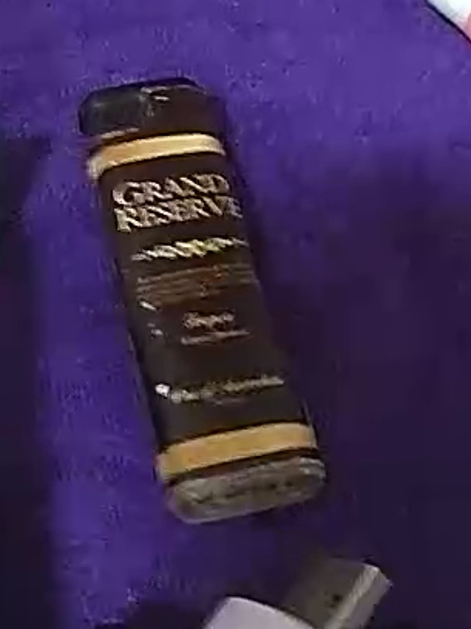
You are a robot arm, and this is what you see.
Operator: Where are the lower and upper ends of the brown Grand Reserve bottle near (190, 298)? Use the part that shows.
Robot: (247, 516) and (134, 80)
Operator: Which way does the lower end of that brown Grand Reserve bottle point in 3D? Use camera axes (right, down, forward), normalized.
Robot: [0.24, 0.84, -0.49]
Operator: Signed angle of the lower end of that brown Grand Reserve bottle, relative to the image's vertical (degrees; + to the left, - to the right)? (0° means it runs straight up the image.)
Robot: -15
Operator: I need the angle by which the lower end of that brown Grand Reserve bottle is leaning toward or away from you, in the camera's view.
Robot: 33° toward
